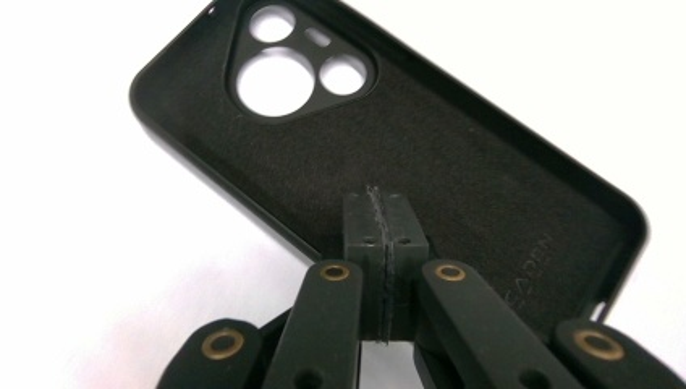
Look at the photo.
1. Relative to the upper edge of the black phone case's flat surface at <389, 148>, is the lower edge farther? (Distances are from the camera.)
No.
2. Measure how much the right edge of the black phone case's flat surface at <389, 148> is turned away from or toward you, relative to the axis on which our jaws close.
Away by 2 deg.
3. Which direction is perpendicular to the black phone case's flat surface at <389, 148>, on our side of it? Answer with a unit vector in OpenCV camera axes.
[0.05, -0.27, -0.96]
